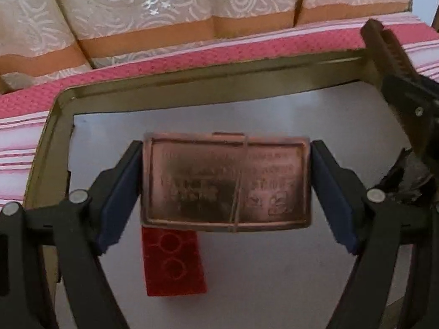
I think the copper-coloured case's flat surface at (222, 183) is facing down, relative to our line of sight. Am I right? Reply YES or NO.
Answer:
NO
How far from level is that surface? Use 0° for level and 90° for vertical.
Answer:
14°
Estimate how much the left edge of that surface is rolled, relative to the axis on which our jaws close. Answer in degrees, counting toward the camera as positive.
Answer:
3
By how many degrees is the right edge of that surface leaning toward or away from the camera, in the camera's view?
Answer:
away by 3°
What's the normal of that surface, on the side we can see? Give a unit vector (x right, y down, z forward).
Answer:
x=0.04, y=-0.23, z=-0.97
